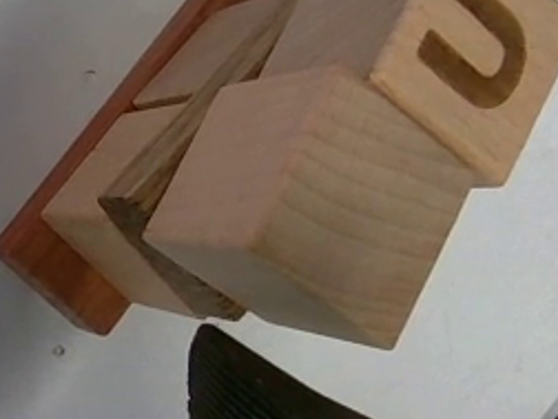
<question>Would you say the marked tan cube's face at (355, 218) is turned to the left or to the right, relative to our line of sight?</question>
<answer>Right</answer>
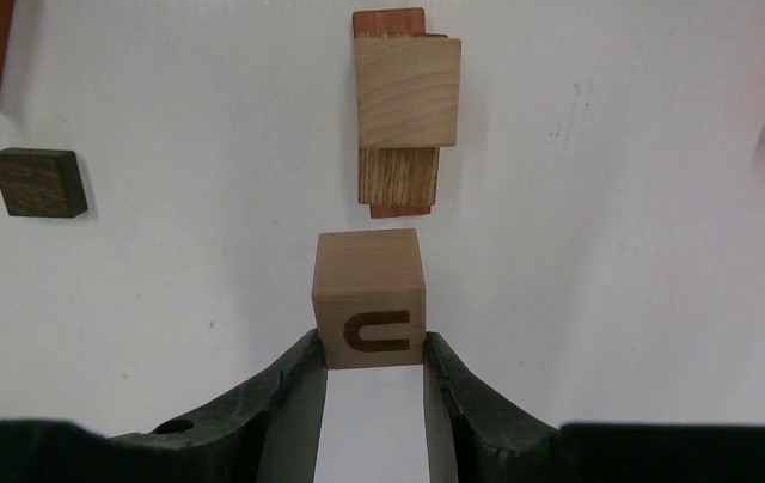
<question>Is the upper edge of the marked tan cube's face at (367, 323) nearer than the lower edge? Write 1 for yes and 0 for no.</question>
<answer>1</answer>
